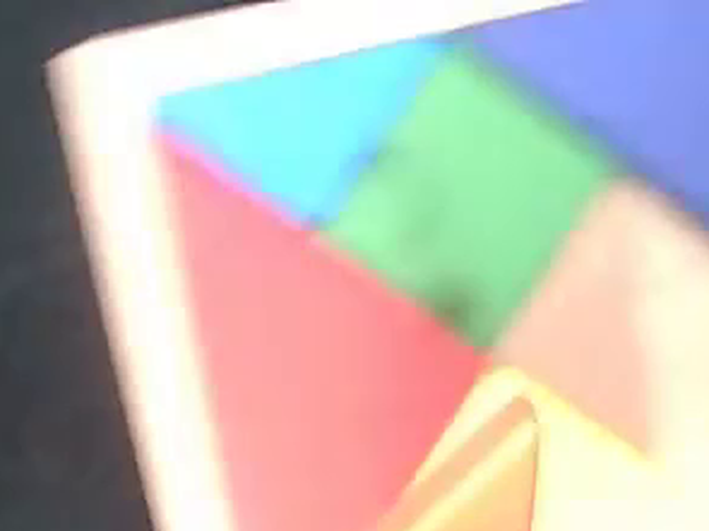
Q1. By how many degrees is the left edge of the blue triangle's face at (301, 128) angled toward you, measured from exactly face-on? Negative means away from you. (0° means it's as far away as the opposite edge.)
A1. -3

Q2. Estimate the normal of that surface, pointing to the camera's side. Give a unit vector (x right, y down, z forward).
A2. [0.00, -0.07, -1.00]

